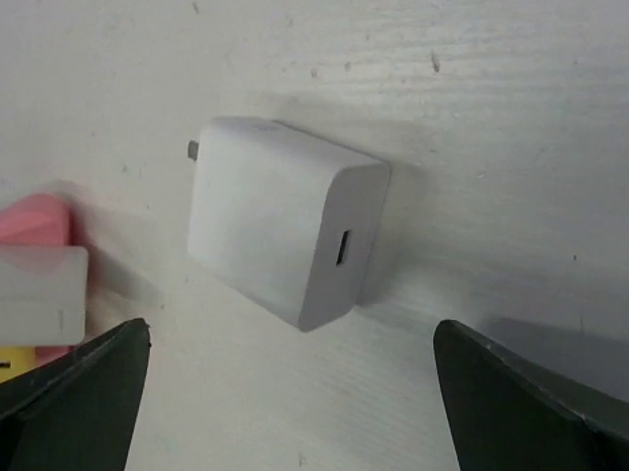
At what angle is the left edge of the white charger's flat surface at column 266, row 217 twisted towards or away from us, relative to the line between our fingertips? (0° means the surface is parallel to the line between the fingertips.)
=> away by 41 deg
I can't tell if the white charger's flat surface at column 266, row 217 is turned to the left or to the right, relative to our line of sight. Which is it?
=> left
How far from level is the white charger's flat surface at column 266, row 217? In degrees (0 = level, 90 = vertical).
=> 1 deg
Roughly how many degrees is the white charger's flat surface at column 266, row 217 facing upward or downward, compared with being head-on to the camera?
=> down by 10 deg
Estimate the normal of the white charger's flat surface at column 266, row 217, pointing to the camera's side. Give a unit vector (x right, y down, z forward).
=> x=-0.64, y=0.14, z=-0.76
